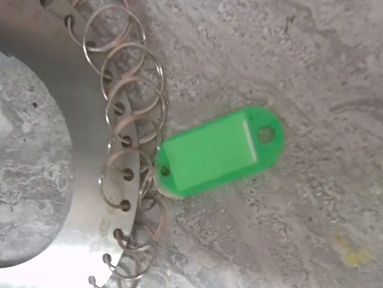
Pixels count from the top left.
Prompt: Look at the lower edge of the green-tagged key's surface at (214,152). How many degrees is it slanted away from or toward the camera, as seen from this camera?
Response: 0 degrees

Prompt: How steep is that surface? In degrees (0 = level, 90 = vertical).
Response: 3 degrees

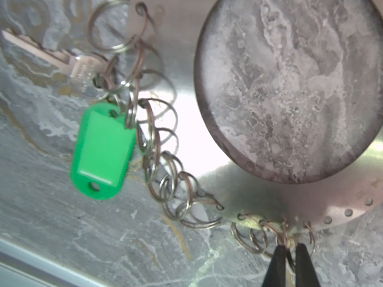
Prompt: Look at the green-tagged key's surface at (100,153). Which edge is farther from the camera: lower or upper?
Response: lower

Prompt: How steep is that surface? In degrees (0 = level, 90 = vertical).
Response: 2 degrees

